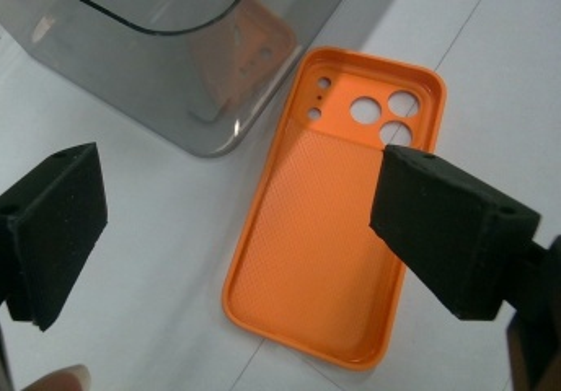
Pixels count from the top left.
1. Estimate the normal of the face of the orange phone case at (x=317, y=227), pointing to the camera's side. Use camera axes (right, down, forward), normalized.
x=0.07, y=-0.29, z=-0.96
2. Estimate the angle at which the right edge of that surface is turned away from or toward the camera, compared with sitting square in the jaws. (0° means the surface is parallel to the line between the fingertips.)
6° toward
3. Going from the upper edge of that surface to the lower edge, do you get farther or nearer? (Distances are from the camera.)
nearer
